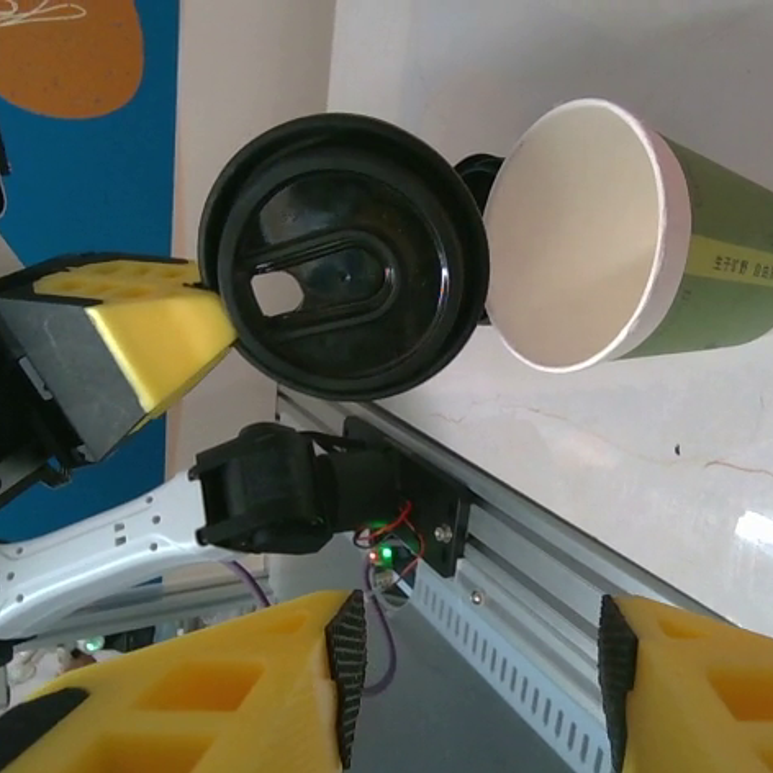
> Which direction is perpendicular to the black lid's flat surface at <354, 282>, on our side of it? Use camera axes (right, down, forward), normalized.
x=-0.13, y=0.23, z=-0.97
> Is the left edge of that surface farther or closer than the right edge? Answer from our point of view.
Farther
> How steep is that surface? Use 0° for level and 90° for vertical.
56 deg
